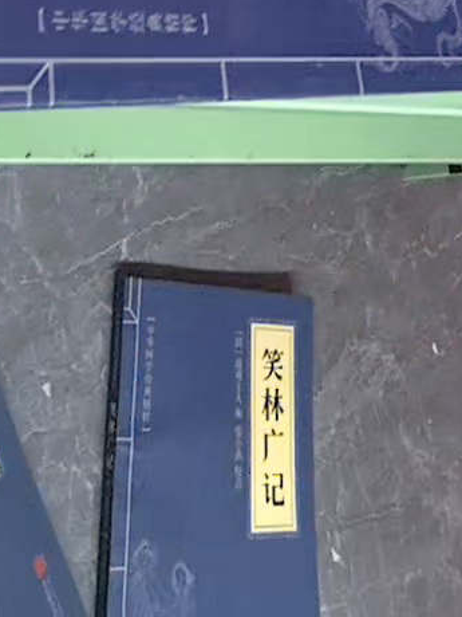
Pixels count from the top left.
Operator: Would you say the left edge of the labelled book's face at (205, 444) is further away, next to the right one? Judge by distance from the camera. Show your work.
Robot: Normal (right, down, forward): [0.61, 0.00, -0.79]
Result: No
